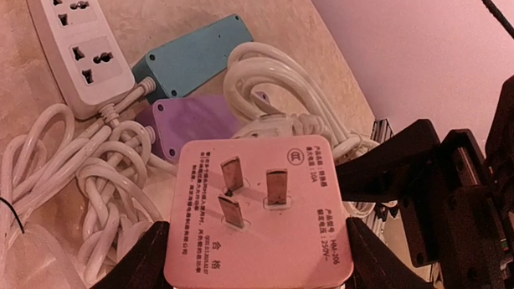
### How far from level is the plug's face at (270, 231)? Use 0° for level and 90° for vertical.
52°

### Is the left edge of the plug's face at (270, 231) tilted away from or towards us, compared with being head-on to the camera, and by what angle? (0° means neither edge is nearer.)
0°

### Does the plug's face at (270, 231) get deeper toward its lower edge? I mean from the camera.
no

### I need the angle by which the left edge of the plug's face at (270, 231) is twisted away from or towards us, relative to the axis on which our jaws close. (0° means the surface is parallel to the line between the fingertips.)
2° away from us

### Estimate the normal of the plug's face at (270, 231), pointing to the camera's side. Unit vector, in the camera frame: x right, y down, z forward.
(-0.04, -0.60, -0.80)

